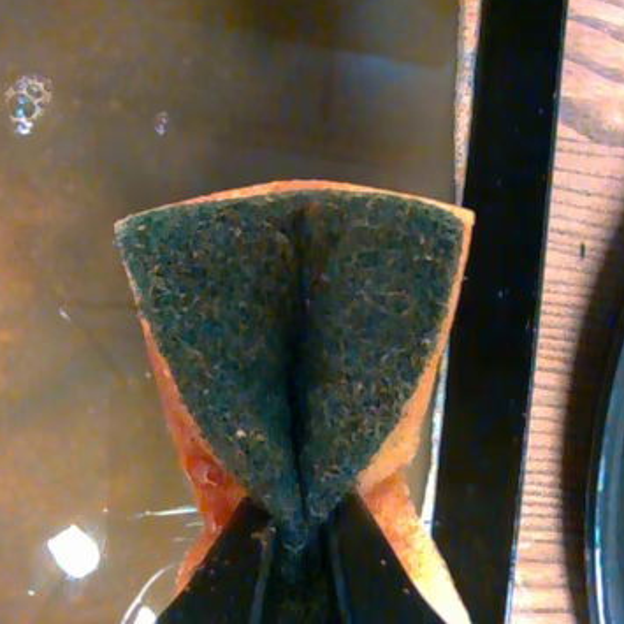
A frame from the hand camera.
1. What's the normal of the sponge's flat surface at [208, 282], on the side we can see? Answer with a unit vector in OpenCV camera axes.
(0.04, -0.18, -0.98)
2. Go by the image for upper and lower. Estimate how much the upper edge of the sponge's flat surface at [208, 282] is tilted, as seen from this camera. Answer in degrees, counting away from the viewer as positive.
13
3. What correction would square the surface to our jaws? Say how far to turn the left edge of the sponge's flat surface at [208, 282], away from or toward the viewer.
Turn it away from the viewer by 1 degree
